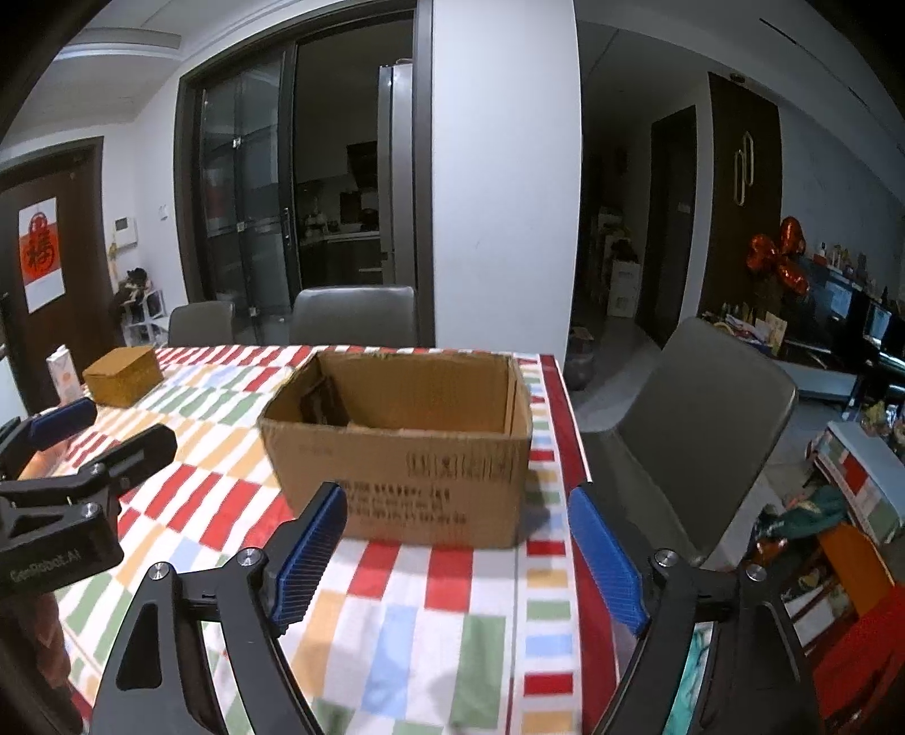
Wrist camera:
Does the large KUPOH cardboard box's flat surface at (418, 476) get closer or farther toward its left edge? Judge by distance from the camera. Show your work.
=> Normal (right, down, forward): [-0.08, 0.46, -0.89]
Result: Farther.
